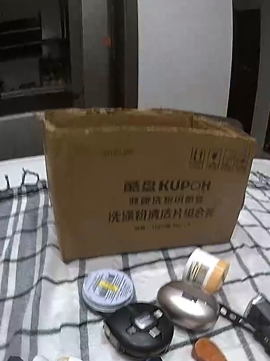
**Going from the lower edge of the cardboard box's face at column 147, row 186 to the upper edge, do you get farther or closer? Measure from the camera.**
Closer.

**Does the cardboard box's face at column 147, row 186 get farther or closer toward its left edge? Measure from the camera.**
Closer.

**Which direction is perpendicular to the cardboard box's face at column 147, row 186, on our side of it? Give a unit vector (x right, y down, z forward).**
[0.31, 0.40, -0.86]

